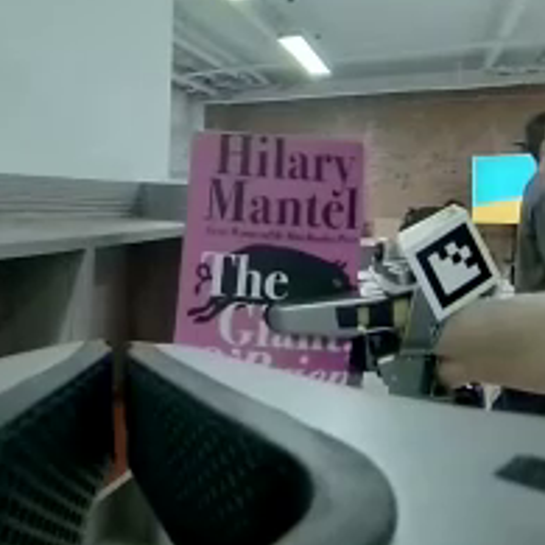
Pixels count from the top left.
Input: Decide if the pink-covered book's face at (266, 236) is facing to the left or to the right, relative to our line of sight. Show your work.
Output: Normal (right, down, forward): [0.23, 0.11, -0.97]
Result: To the right
